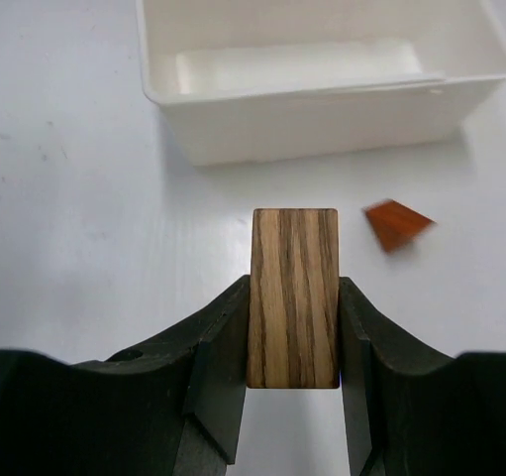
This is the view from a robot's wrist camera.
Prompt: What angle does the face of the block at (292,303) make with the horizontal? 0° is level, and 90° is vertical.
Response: 9 deg.

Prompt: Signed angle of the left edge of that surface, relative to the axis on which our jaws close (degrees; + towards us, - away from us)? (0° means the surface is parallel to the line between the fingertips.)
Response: 2

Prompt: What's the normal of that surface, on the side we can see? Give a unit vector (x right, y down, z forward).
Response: [-0.12, -0.23, -0.97]

